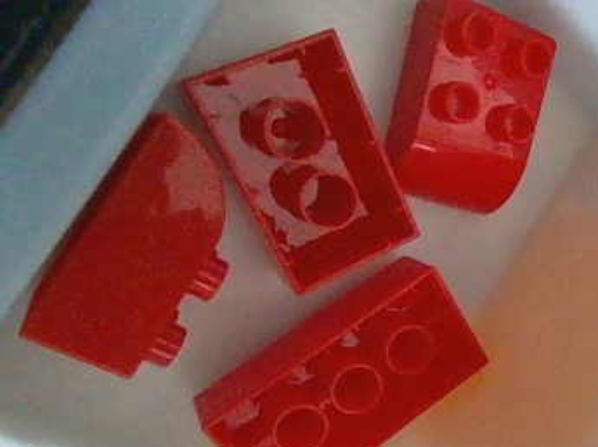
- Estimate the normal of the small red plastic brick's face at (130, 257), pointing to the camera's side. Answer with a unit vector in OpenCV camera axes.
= x=0.25, y=0.19, z=-0.95
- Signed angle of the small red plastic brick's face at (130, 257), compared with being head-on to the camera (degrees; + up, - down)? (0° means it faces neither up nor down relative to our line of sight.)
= -14
